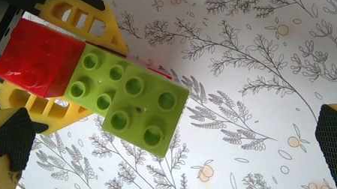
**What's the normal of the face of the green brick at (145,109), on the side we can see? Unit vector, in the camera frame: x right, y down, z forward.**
[-0.04, 0.07, -1.00]

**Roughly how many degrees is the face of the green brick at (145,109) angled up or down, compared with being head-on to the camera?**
down by 7 deg

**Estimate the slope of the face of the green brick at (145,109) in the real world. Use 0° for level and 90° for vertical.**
9 deg

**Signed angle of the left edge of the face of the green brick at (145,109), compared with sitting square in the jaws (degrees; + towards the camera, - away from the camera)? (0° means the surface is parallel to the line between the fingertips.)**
-2

